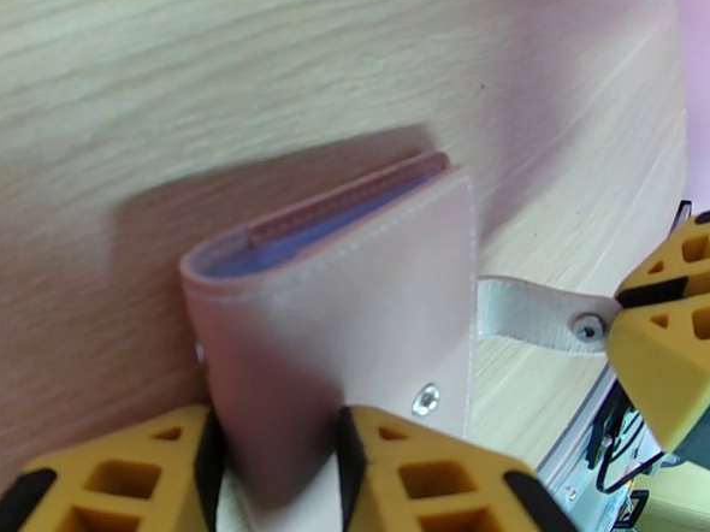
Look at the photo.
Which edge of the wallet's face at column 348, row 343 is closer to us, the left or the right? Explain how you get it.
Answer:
Normal (right, down, forward): [0.72, 0.22, -0.66]
Result: left
